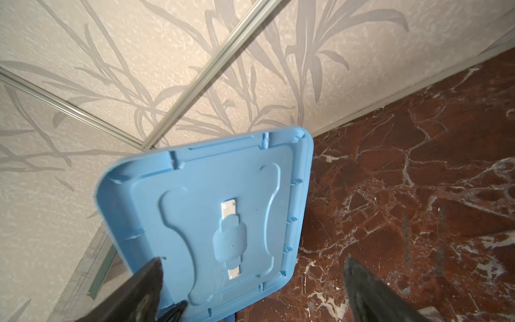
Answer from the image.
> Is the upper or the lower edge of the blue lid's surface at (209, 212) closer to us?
upper
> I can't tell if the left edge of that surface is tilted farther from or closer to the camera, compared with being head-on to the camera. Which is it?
closer
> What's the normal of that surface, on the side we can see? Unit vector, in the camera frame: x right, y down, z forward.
(0.41, 0.46, -0.79)
